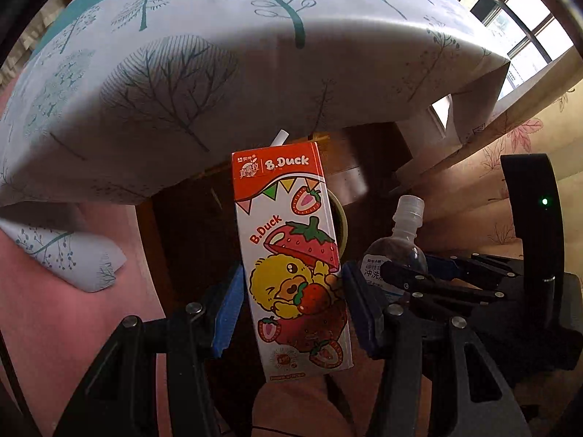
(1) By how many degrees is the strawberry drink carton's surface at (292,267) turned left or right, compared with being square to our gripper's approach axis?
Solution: Right by 1 degree.
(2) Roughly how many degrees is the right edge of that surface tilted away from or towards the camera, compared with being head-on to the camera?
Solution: Away by 2 degrees.
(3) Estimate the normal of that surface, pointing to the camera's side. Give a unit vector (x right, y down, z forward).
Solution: (0.04, -0.16, -0.99)
